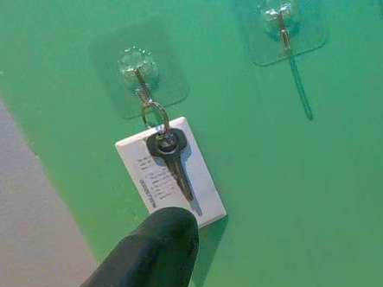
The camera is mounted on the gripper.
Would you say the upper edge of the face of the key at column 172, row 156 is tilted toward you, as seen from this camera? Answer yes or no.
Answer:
Yes
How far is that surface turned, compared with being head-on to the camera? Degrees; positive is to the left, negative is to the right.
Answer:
-3
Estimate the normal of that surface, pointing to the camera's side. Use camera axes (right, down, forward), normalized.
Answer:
x=0.11, y=0.15, z=-0.98
